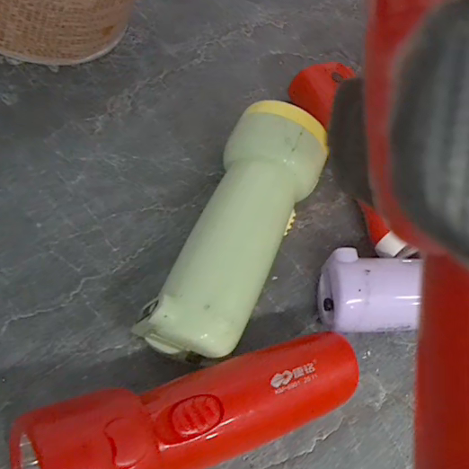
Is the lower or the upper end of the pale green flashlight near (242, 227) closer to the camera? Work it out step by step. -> Ends: upper (296, 106); lower (182, 359)
Axis, lower to upper (right, down, forward): (0.35, -0.83, 0.43)
Result: Lower
